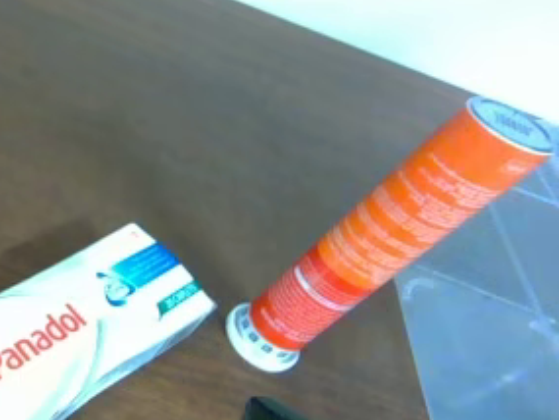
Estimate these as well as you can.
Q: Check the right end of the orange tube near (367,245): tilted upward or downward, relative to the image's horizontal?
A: upward
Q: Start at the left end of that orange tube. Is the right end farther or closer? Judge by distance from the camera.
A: closer
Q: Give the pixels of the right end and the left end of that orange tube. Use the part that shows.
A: (525,114) and (239,353)
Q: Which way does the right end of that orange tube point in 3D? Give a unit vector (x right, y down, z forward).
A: x=0.54, y=-0.64, z=-0.54
